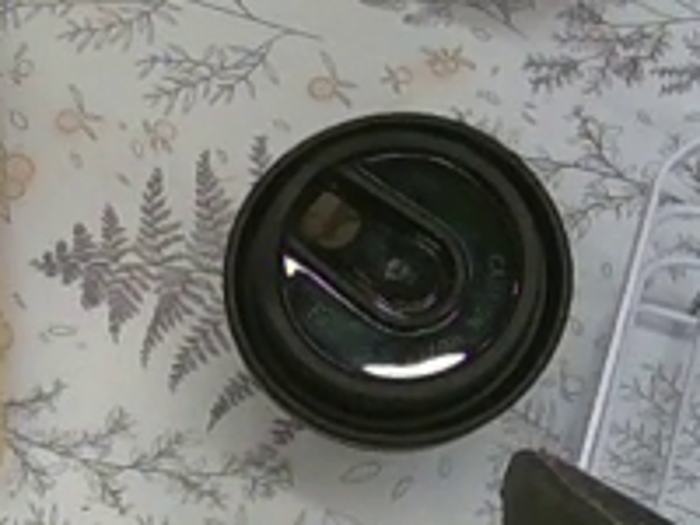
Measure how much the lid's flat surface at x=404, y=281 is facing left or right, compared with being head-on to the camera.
Right by 2°
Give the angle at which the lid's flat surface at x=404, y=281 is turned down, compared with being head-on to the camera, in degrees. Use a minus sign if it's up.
-15
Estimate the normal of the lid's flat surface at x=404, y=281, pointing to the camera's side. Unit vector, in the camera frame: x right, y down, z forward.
(0.00, -0.27, -0.96)
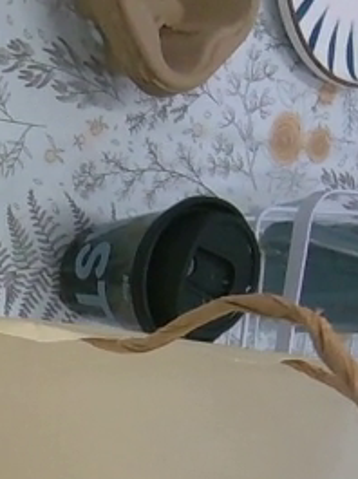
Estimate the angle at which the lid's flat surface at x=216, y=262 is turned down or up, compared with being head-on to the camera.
Down by 3°
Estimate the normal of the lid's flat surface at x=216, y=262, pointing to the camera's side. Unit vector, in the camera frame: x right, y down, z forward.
(0.67, 0.01, -0.74)
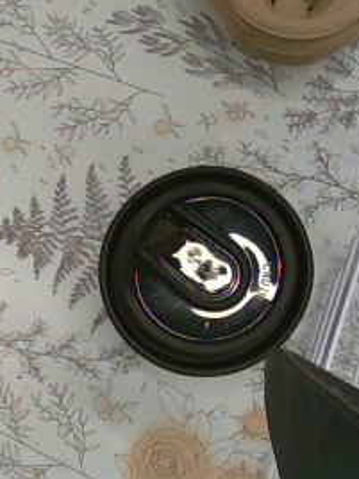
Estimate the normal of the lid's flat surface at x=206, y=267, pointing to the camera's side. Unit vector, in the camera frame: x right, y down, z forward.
(0.02, -0.14, -0.99)
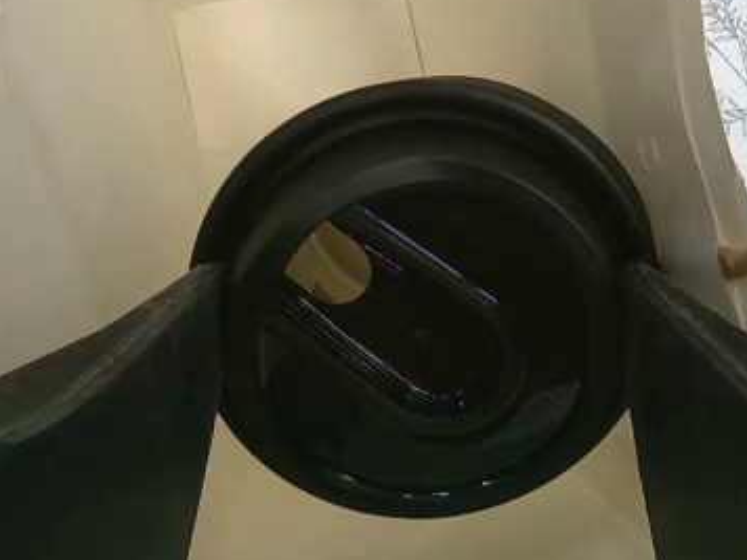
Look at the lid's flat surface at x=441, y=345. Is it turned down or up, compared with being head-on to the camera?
Down
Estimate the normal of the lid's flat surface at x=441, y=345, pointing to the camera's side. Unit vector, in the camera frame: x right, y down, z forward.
(-0.08, 0.33, -0.94)
